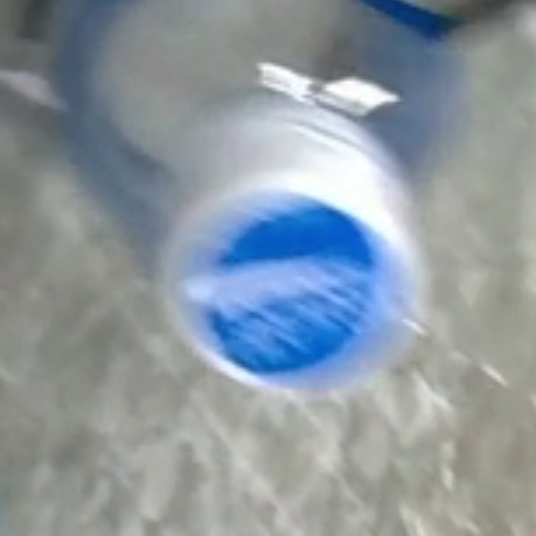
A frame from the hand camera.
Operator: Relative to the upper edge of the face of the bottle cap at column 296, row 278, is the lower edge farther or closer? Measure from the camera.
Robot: farther
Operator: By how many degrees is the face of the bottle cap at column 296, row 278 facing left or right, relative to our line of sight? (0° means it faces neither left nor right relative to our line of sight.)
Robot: 7° right
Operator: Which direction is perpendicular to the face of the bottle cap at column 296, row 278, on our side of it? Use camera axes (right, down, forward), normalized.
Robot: x=0.09, y=0.39, z=-0.92
